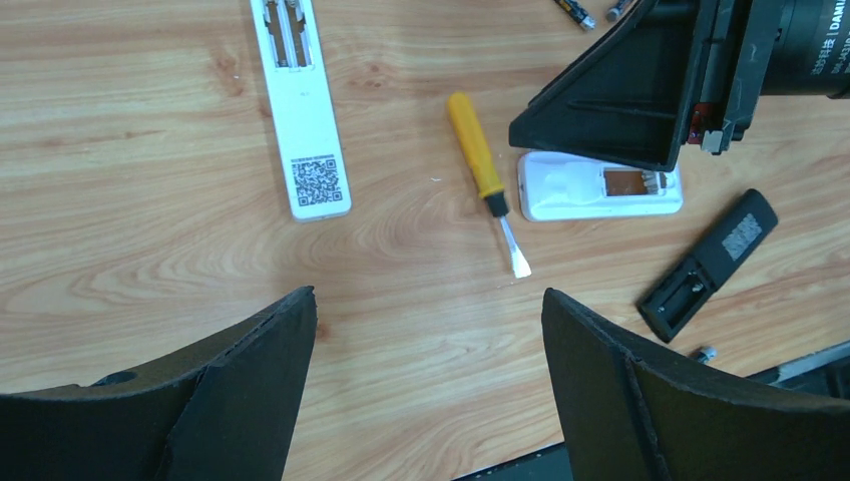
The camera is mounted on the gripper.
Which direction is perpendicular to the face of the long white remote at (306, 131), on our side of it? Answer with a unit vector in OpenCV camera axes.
(0.28, -0.10, -0.95)

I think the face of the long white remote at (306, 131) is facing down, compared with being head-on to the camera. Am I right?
no

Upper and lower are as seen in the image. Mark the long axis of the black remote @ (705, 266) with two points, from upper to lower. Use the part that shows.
(767, 196) and (648, 330)

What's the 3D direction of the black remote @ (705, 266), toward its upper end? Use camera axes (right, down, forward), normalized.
(0.73, -0.66, 0.19)

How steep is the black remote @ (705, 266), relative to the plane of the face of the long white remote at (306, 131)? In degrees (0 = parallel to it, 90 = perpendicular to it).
5 degrees

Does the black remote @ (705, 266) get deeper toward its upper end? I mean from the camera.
yes

